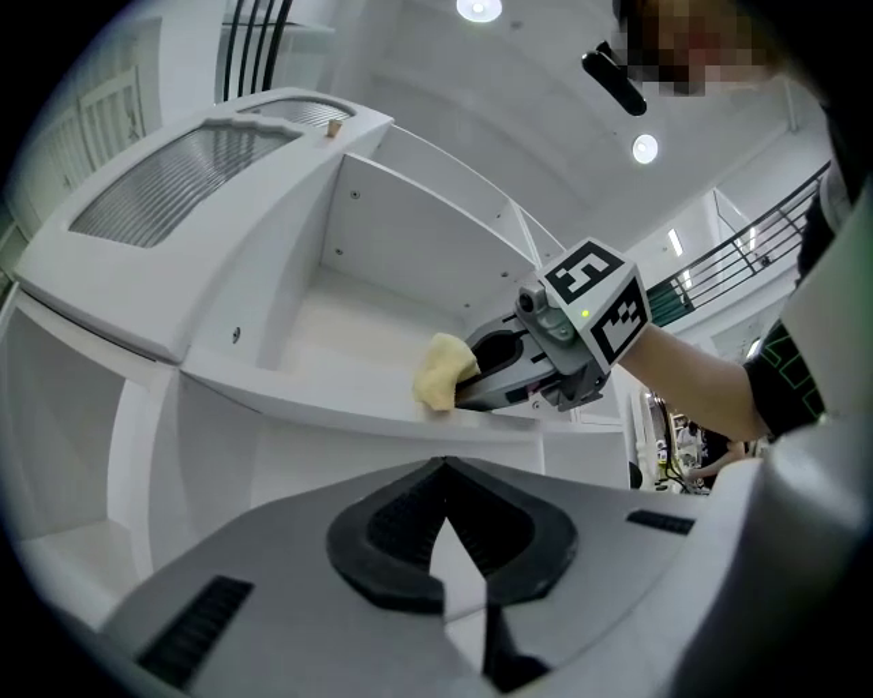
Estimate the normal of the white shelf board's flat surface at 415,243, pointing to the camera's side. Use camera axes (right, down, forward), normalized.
x=-0.04, y=0.89, z=-0.45

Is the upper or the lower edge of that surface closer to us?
upper

